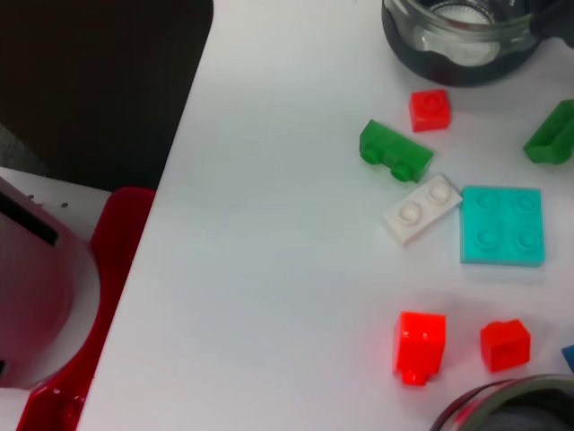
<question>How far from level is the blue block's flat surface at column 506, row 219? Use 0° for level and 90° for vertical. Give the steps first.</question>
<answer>Normal (right, down, forward): [-0.08, -0.35, -0.93]
Up: [-0.09, -0.35, -0.93]
Result: 0 degrees</answer>
